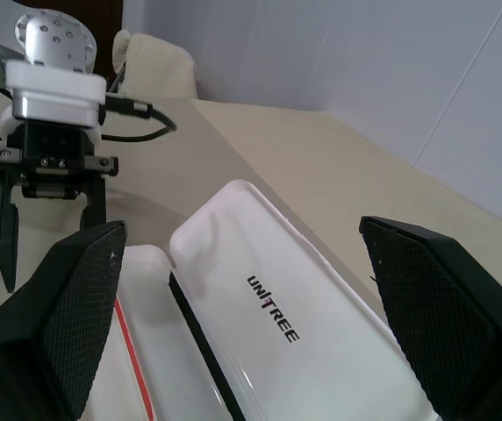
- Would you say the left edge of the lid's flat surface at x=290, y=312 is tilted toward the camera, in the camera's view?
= No
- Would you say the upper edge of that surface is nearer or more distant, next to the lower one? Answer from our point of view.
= More distant
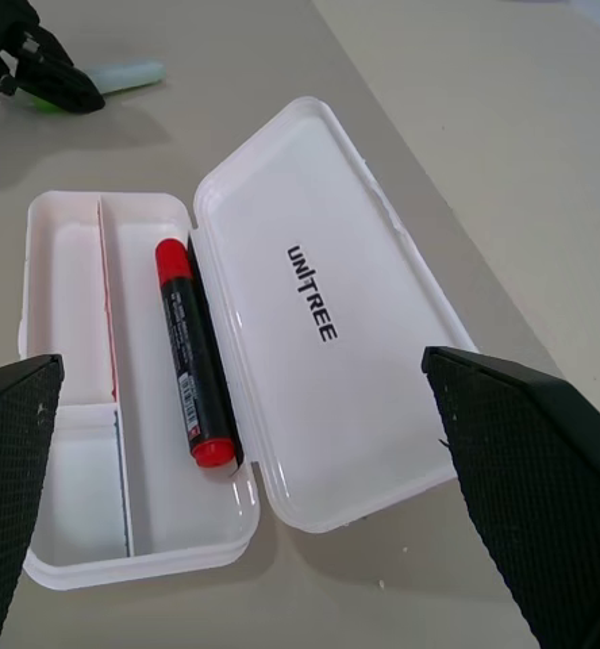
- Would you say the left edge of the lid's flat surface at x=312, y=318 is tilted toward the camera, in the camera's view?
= No
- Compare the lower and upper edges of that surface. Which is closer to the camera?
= Lower
